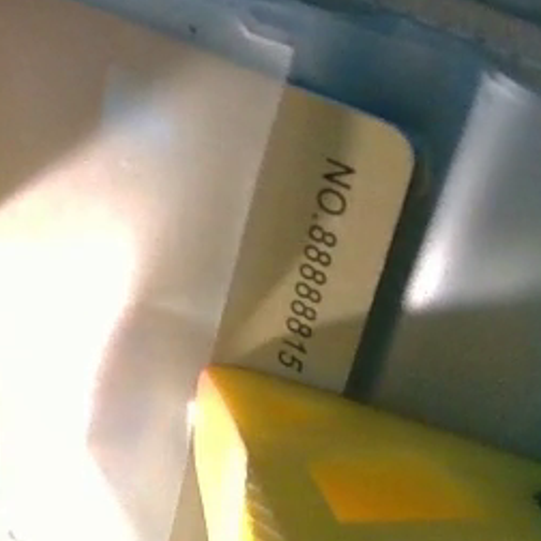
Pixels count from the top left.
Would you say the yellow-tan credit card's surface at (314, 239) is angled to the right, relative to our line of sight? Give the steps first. Normal (right, down, forward): [-0.49, 0.44, -0.75]
Result: no
